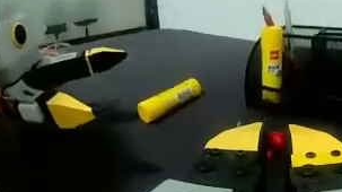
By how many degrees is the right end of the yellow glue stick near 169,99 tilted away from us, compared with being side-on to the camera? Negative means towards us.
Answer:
33
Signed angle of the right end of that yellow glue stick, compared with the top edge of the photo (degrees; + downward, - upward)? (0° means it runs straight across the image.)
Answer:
-27
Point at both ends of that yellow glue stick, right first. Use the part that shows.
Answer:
199,83 and 139,115
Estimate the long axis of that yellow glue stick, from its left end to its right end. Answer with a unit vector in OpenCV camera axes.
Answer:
(0.75, -0.39, 0.54)
